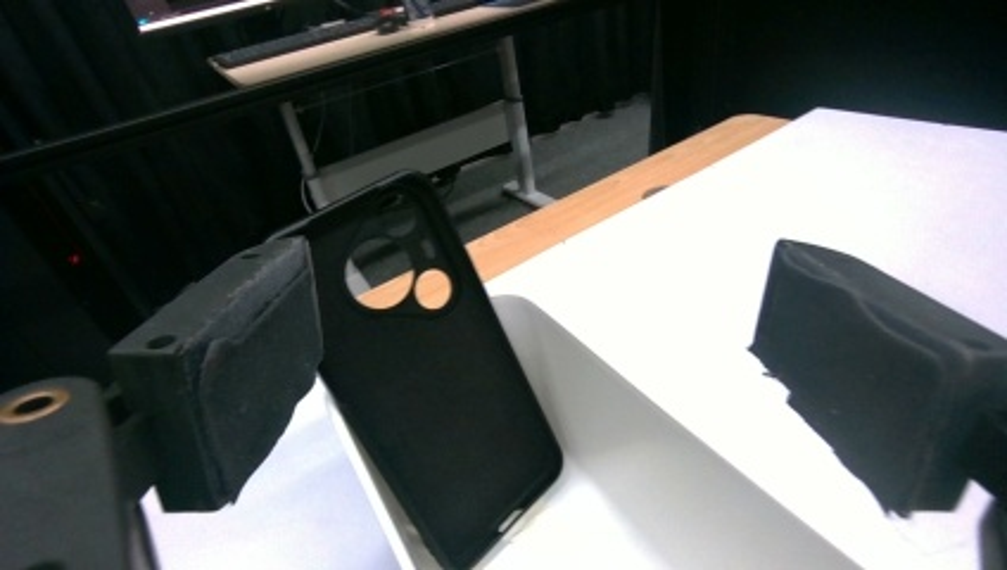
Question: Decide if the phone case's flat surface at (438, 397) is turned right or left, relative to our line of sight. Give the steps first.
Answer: Normal (right, down, forward): (0.55, 0.00, -0.84)
Result: Right.

